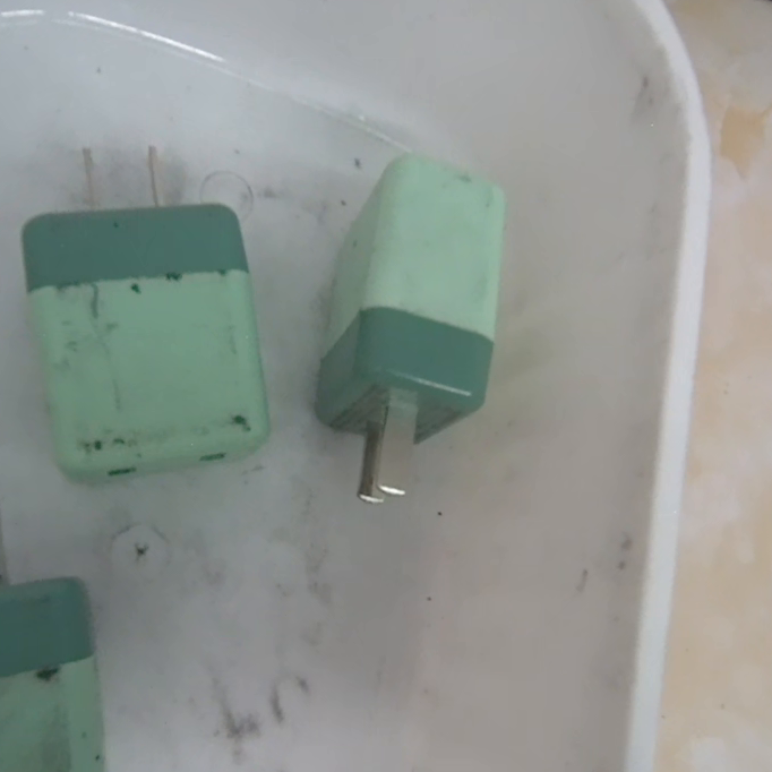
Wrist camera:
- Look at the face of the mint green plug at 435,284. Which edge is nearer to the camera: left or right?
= Left
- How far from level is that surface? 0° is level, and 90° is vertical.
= 4 deg
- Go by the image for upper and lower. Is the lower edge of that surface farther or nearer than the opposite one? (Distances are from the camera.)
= Nearer
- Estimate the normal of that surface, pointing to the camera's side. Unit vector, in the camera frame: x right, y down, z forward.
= [0.25, -0.27, -0.93]
